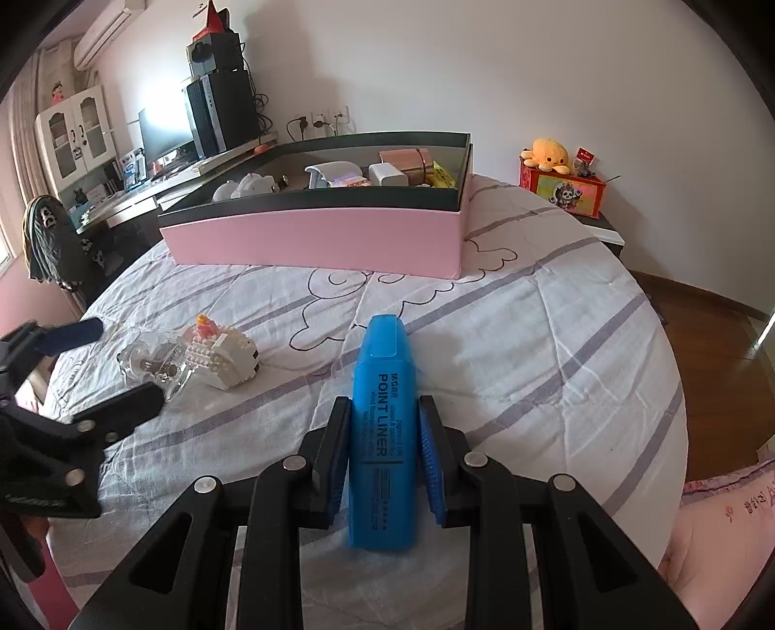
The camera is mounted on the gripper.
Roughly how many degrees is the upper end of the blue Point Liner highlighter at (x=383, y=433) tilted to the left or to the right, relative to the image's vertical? To the right by 1°.
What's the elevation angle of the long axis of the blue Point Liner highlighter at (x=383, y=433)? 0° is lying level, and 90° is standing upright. 7°.
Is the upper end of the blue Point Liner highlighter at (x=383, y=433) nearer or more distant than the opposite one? More distant.
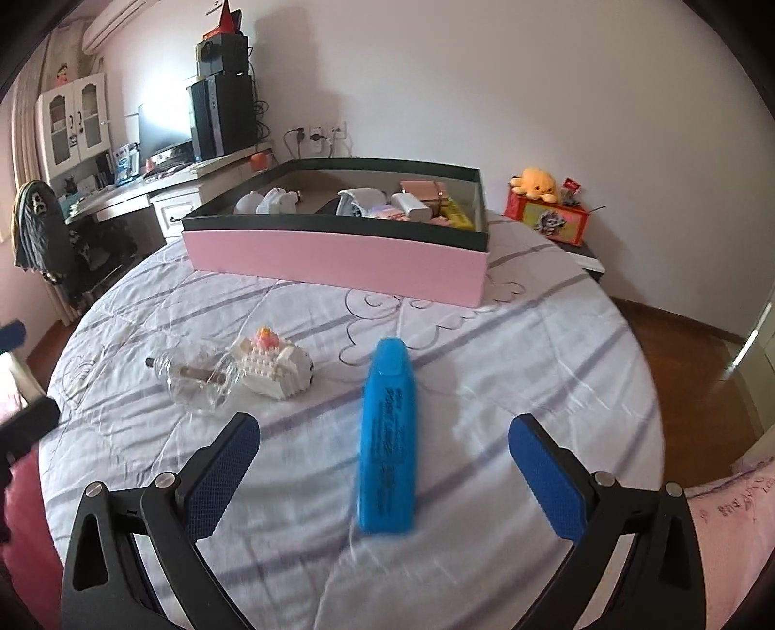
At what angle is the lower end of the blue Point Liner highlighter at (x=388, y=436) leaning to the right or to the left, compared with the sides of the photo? To the left by 3°.
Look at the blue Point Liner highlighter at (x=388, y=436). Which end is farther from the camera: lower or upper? The upper end.
